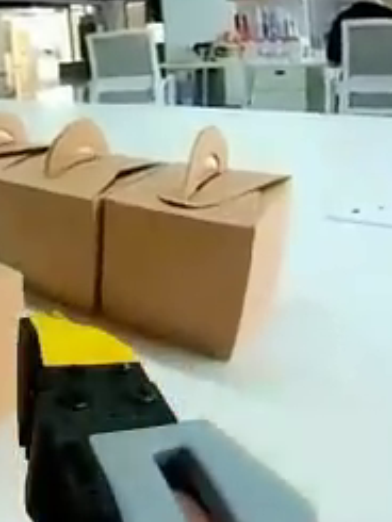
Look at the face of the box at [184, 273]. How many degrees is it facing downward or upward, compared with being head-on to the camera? 27° downward
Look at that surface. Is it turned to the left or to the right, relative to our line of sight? to the left
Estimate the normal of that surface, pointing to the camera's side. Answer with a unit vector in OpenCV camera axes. x=-0.40, y=0.39, z=-0.83
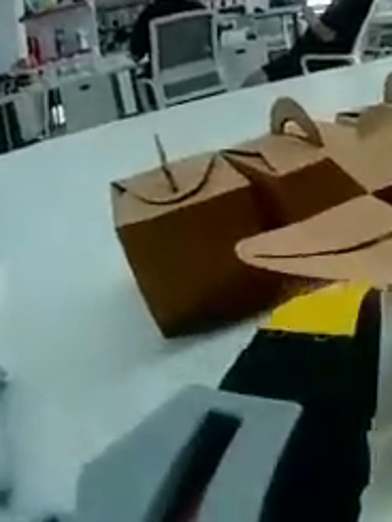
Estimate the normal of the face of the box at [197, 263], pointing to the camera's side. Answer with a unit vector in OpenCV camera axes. x=0.19, y=0.43, z=-0.88
